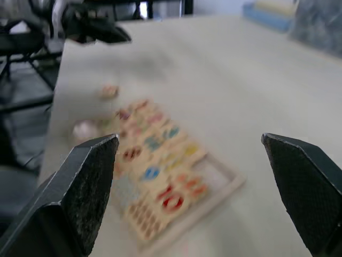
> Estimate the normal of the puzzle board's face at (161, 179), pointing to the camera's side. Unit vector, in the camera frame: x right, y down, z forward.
x=0.00, y=-0.75, z=-0.67
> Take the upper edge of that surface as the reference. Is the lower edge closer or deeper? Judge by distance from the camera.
closer
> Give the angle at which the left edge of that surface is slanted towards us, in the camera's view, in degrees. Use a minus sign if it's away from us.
-3
